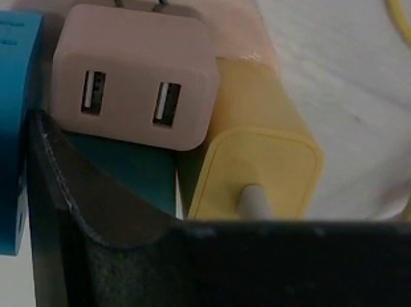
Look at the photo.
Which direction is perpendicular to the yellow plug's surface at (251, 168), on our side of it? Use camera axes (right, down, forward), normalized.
[0.20, 0.50, -0.85]
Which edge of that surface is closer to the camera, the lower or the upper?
upper
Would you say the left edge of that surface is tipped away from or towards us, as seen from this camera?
towards
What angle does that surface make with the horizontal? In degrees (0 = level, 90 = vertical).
9°
